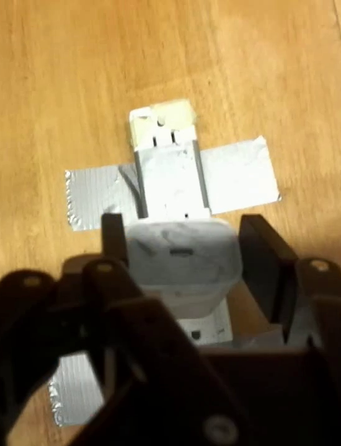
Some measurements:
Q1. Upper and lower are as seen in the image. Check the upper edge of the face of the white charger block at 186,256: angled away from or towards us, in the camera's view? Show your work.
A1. Normal (right, down, forward): [0.06, -0.41, -0.91]
Result: Away.

